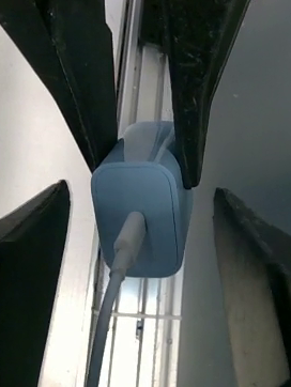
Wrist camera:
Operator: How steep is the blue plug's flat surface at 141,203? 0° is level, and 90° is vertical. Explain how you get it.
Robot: Normal (right, down, forward): x=-0.17, y=0.41, z=-0.90
Up: x=0.32, y=-0.12, z=-0.94
Result: 42 degrees
